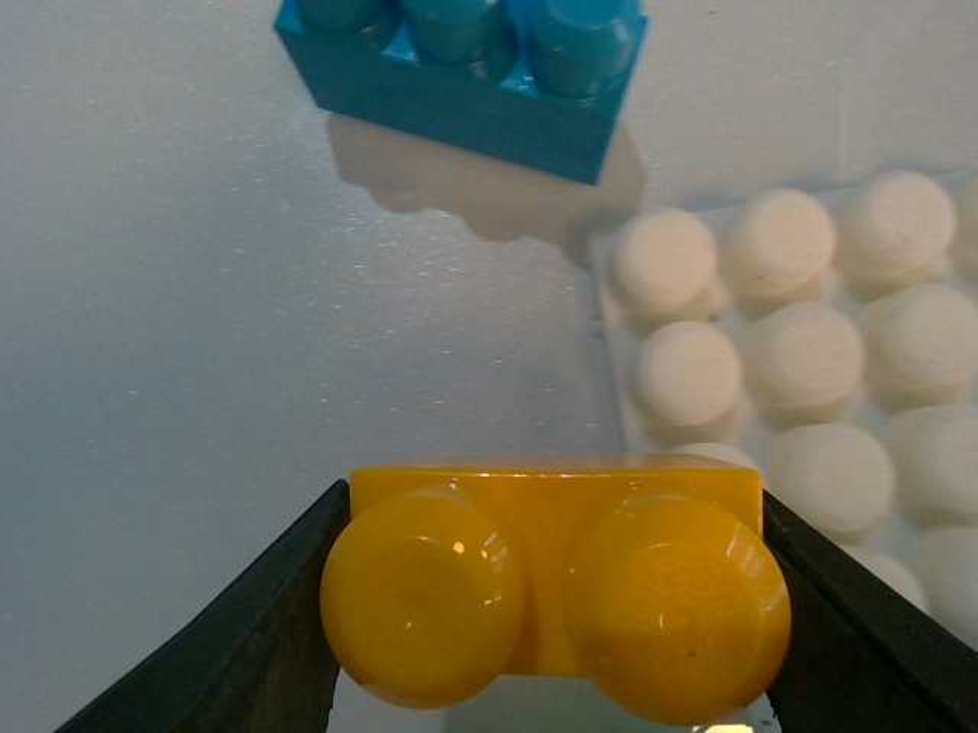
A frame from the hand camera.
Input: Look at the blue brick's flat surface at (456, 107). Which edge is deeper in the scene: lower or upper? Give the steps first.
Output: Normal (right, down, forward): x=-0.32, y=0.94, z=-0.15
Result: lower
